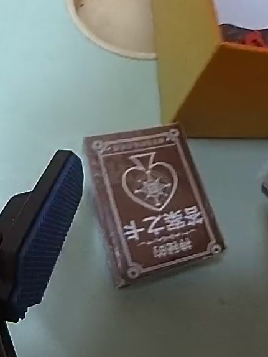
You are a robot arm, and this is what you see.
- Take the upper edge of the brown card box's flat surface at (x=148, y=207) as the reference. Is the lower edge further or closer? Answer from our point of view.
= Closer.
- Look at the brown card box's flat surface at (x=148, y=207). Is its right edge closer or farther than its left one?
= Farther.
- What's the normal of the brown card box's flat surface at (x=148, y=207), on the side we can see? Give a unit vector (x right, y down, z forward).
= [0.20, -0.32, -0.93]
